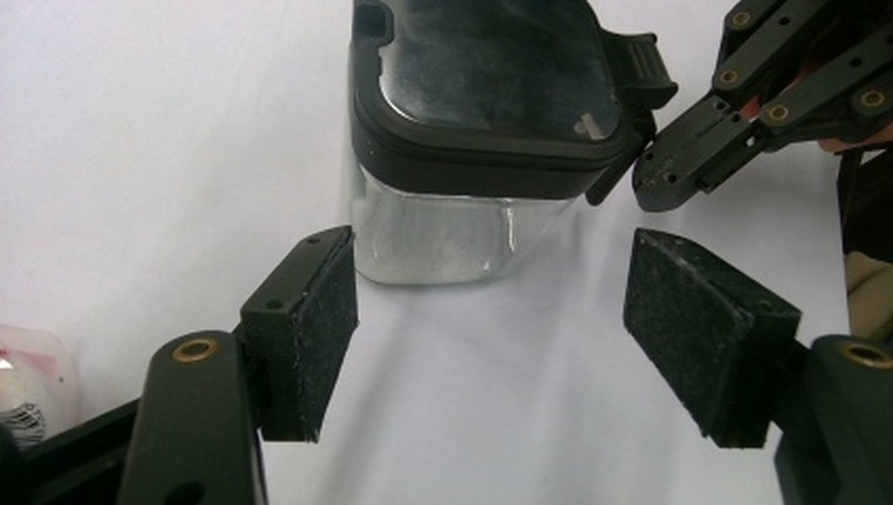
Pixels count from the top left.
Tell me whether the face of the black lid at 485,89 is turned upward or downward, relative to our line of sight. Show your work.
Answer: Normal (right, down, forward): [0.20, -0.41, -0.89]
Result: Up.
